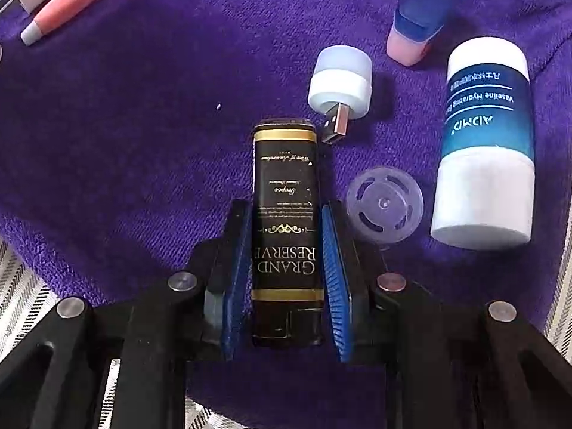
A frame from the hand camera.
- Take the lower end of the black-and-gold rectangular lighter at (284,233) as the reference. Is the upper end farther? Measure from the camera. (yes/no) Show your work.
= Ends: upper (286,118); lower (283,347)
Axis, lower to upper (right, down, forward): (0.01, -0.98, 0.20)
Result: Yes
